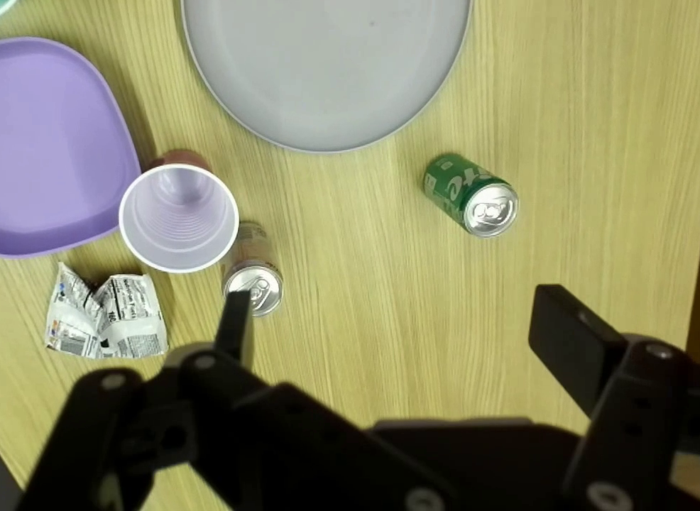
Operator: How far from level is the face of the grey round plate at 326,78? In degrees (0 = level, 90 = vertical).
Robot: 1 degree
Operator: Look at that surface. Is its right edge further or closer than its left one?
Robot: Further
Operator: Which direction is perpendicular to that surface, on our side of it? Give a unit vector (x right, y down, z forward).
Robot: (0.27, 0.40, -0.88)
